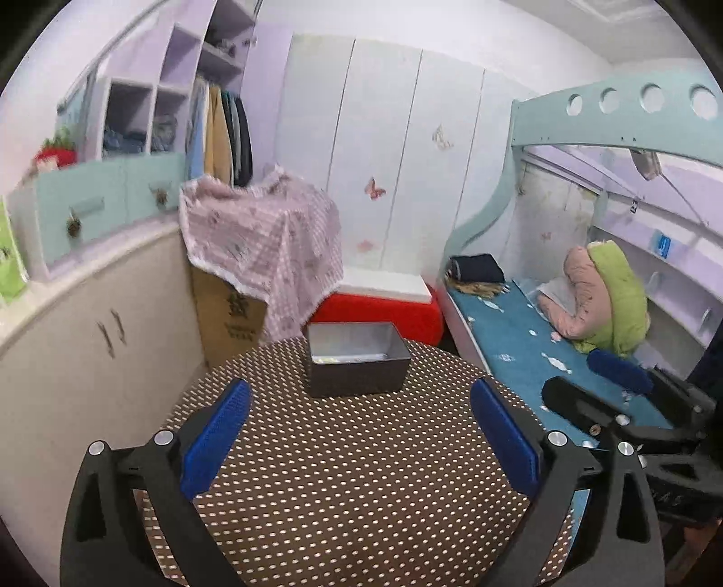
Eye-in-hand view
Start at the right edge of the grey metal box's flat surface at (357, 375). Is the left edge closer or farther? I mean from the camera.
Closer.
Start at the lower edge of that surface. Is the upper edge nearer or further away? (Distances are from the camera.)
Nearer.
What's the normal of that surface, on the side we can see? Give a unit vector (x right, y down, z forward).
[0.23, 0.44, -0.86]
